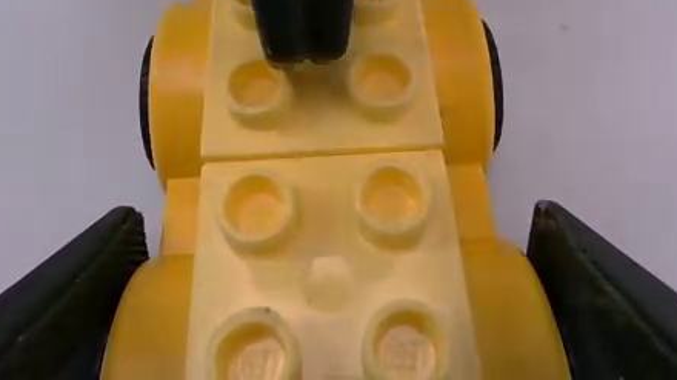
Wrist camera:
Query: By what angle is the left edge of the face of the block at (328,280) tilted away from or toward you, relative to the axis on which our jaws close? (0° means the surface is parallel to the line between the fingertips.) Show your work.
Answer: Normal (right, down, forward): x=-0.04, y=-0.33, z=-0.94
Line between the fingertips: x=1.00, y=-0.01, z=0.00
Result: Away by 2°.
